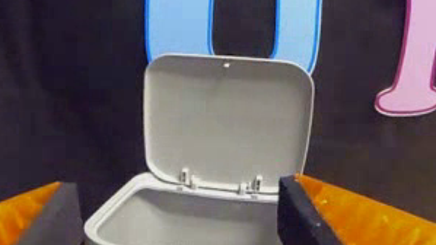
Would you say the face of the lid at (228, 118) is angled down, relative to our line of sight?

Yes

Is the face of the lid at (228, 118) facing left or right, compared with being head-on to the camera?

Left

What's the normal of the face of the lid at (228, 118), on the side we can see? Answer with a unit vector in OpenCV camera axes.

[-0.19, 0.42, -0.88]

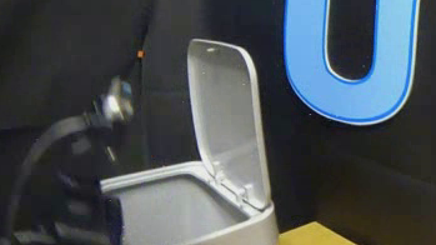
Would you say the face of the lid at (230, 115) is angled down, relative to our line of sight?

Yes

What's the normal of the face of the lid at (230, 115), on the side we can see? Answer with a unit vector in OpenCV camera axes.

[-0.91, 0.23, -0.34]

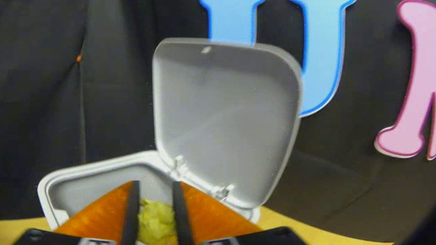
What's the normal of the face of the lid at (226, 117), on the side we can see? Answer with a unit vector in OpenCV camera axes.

[-0.64, 0.29, -0.71]

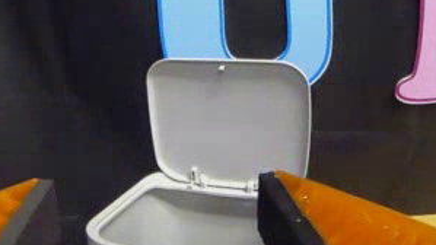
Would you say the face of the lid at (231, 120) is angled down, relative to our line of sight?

Yes

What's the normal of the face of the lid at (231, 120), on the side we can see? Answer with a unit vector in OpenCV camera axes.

[-0.29, 0.46, -0.84]

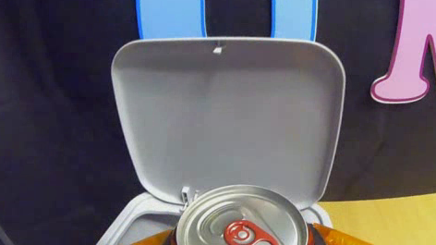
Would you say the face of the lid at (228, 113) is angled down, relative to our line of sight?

Yes

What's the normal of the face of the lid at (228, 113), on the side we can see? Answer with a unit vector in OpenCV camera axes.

[-0.18, 0.52, -0.84]

